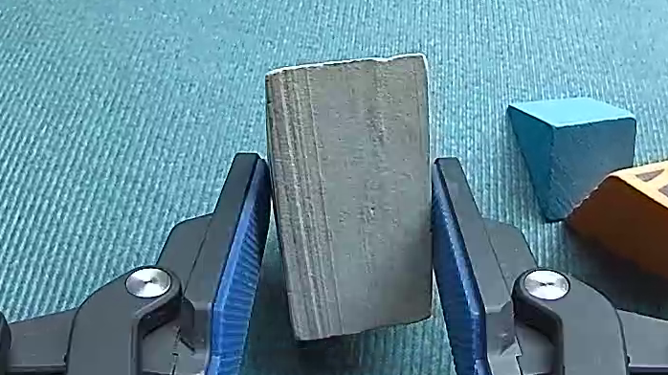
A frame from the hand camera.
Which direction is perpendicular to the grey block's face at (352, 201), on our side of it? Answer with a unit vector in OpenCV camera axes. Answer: x=0.14, y=0.33, z=-0.93
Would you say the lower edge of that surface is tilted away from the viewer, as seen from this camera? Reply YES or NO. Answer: YES
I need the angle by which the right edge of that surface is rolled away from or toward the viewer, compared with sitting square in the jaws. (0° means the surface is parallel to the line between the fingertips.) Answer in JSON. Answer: {"direction": "away", "degrees": 8}
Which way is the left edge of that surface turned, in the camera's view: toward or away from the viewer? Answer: toward
